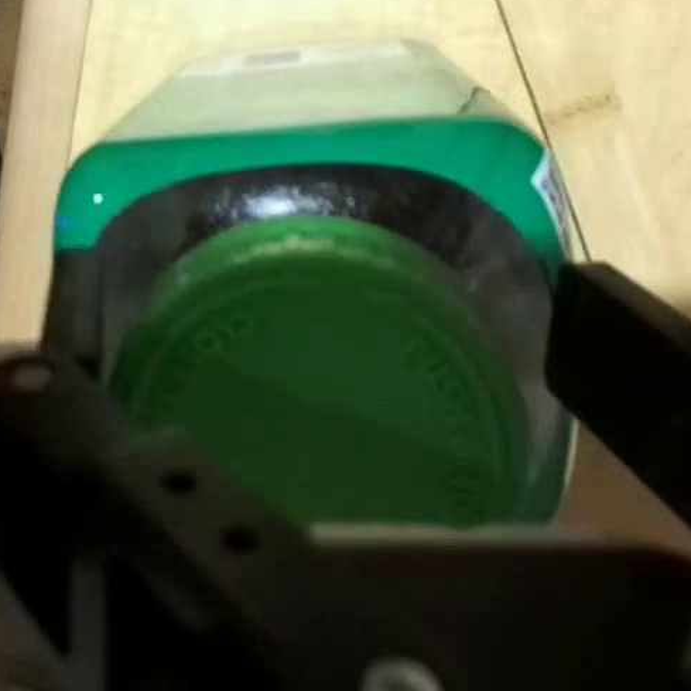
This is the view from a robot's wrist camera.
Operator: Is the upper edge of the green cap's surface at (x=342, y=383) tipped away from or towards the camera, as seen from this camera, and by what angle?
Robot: towards by 20°
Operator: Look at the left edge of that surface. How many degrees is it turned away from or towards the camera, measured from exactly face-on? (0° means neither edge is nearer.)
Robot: towards by 7°
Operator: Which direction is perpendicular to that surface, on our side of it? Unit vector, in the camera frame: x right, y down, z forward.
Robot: (0.12, 0.30, -0.94)
